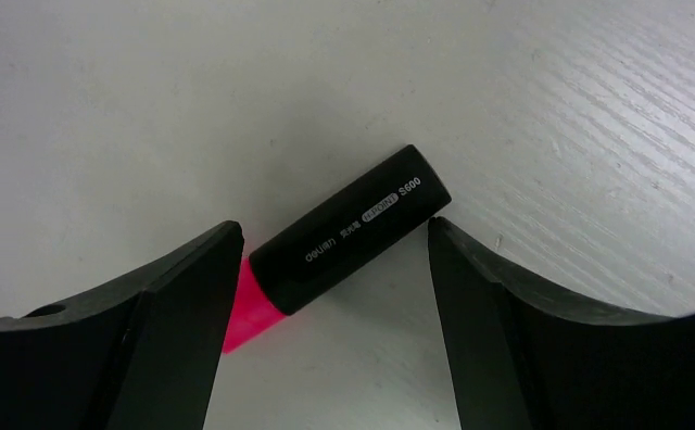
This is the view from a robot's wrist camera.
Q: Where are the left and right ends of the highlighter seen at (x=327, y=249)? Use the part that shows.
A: (x=214, y=338) and (x=432, y=167)
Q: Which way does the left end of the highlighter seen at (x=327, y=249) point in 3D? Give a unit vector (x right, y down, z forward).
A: (-0.76, 0.61, 0.22)
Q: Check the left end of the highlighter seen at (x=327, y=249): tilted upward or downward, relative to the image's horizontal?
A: Downward
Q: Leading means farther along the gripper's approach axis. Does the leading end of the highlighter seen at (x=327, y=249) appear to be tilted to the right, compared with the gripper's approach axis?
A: Yes
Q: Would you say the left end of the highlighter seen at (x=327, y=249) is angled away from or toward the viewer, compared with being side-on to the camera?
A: Away from the viewer
